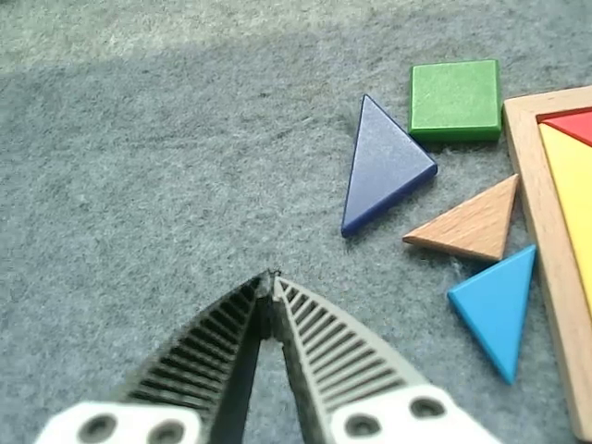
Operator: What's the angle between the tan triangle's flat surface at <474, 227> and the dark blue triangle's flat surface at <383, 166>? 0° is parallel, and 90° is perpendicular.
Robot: 0 deg
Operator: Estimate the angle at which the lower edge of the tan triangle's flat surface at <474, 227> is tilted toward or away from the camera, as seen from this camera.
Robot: toward the camera by 20 deg
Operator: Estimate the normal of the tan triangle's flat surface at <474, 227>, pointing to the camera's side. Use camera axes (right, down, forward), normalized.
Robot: x=-0.26, y=-0.35, z=-0.90
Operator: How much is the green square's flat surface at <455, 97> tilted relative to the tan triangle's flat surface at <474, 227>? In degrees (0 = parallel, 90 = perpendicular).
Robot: 1 deg
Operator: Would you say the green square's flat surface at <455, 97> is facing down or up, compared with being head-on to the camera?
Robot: up
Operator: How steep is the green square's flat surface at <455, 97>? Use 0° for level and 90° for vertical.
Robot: 0 deg
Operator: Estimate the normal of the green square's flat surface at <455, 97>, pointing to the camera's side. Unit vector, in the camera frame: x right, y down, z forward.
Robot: x=-0.28, y=-0.35, z=-0.89
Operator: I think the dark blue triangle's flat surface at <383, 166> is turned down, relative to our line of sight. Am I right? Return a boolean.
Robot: false
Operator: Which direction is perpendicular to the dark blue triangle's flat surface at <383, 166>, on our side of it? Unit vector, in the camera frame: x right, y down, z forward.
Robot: x=-0.26, y=-0.35, z=-0.90
